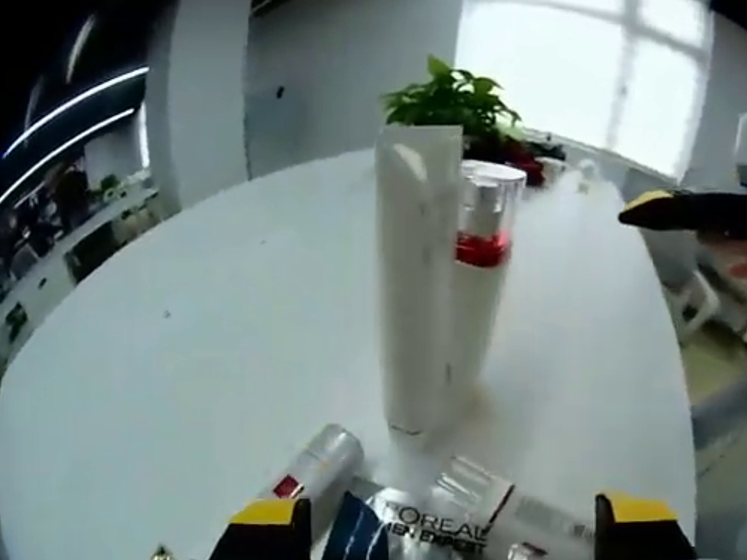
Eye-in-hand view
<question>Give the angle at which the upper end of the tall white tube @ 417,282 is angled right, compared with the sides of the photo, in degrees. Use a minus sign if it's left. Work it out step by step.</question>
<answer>Ends: upper 421,125; lower 417,441
Result: 1</answer>
